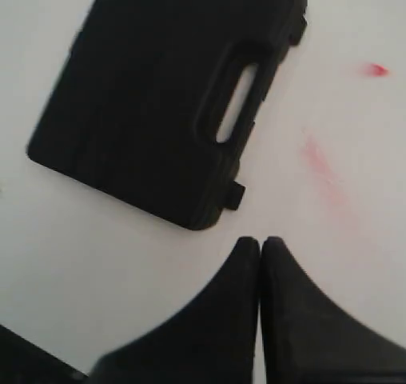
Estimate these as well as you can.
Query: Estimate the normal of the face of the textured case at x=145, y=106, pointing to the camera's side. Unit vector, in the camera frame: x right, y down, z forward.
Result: (-0.39, -0.08, -0.92)
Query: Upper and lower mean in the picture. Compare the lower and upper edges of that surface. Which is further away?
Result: Upper.
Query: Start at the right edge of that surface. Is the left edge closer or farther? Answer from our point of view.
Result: Farther.
